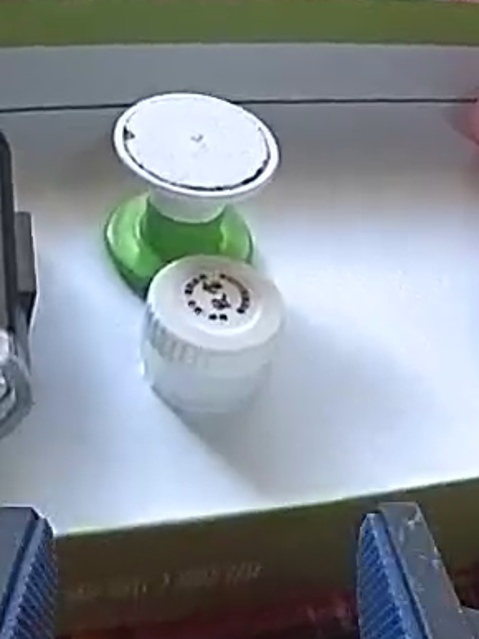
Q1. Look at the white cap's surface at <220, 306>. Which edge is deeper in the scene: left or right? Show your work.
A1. Normal (right, down, forward): [0.17, -0.68, -0.72]
Result: The right edge.

